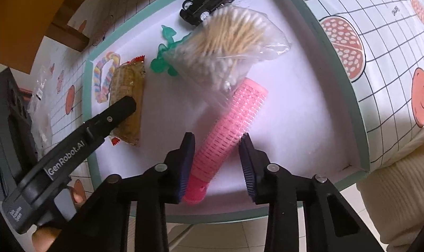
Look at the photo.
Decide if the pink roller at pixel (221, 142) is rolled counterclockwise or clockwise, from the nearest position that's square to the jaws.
clockwise

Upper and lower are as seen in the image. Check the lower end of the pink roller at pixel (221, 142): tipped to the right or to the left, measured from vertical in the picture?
to the left

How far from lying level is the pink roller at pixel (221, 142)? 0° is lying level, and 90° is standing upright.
3 deg

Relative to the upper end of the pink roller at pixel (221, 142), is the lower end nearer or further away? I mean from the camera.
further away

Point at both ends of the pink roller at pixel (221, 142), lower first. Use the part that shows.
(183, 200) and (256, 82)

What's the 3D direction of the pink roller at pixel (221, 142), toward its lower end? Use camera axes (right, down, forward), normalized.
x=-0.51, y=0.85, z=0.12

